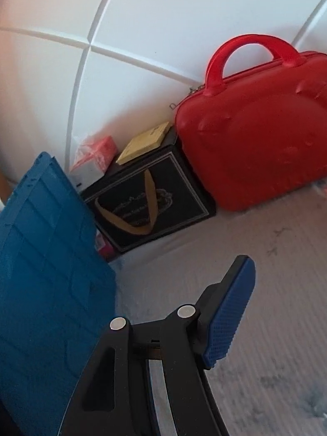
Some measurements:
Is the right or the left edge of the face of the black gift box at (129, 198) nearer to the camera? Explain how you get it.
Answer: Normal (right, down, forward): (-0.09, 0.63, -0.77)
Result: right
